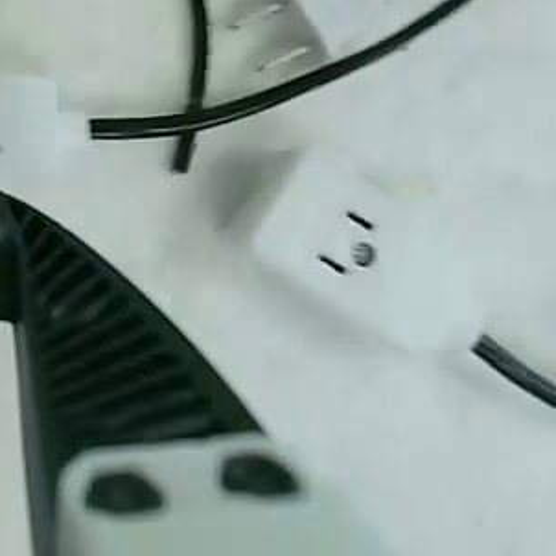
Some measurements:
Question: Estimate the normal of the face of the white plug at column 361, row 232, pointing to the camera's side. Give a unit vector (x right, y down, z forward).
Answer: (0.32, -0.01, -0.95)

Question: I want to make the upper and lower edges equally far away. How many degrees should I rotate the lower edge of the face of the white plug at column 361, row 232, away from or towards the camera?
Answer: turn it 4 deg away from the camera

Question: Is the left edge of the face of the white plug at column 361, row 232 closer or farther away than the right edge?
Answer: closer

